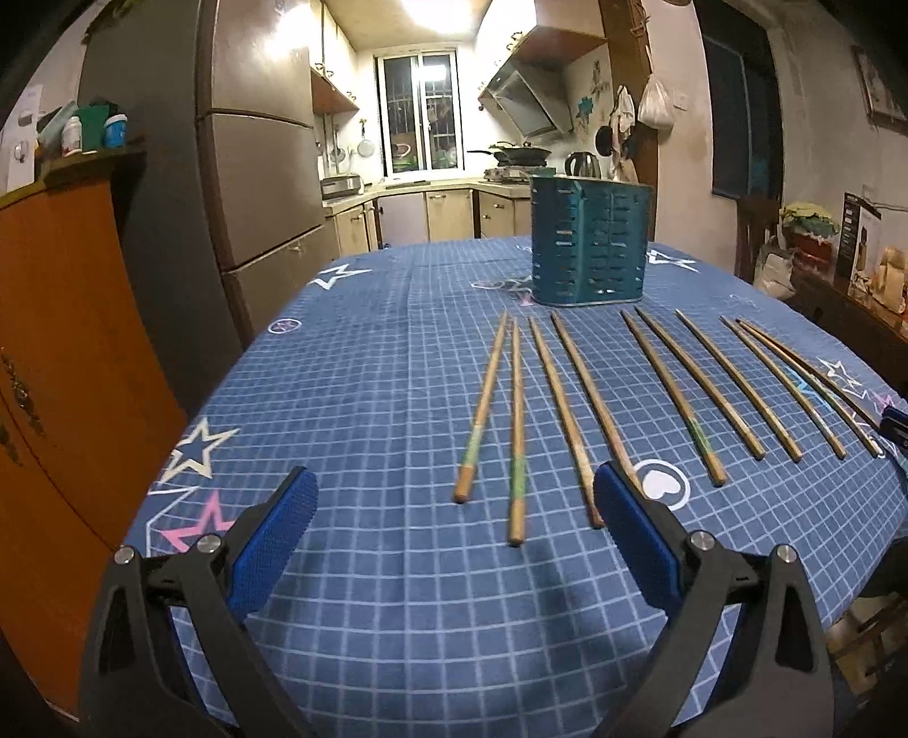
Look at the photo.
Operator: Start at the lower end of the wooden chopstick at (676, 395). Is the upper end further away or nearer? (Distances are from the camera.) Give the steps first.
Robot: Ends: upper (621, 310); lower (722, 485)
Axis, lower to upper (right, down, forward): (0.14, -0.52, 0.84)
Result: Further away
